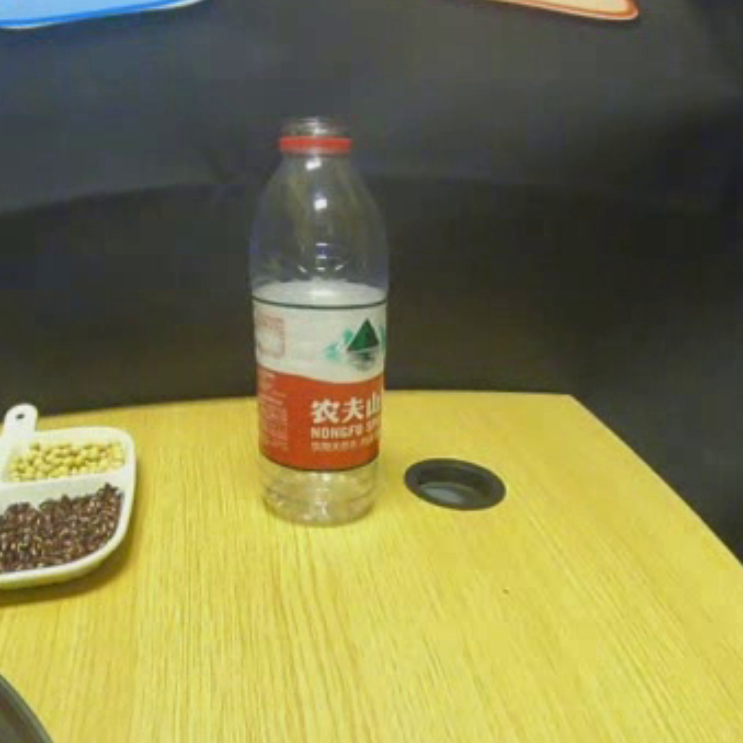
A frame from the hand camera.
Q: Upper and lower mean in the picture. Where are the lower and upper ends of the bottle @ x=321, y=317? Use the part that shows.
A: x=322, y=523 and x=308, y=119
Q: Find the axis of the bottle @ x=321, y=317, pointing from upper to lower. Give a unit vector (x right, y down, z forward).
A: [-0.03, 0.98, 0.19]
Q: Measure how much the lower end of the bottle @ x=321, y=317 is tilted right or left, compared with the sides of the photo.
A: 2 degrees right.
